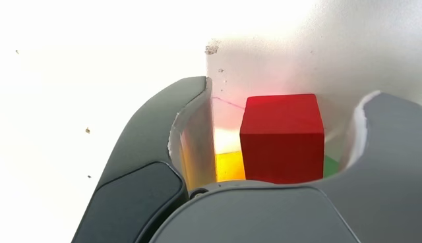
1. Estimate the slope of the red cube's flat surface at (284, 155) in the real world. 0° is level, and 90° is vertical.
3 degrees
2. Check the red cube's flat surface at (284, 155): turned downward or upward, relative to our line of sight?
down
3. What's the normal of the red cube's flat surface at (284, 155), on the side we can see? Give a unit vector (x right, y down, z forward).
x=-0.21, y=0.51, z=-0.84
